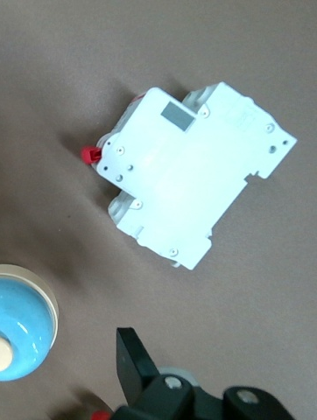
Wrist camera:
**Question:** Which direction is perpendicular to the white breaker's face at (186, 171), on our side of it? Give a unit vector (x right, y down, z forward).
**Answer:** x=0.26, y=0.21, z=-0.94

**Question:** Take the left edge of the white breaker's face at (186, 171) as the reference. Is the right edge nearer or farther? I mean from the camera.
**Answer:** Farther

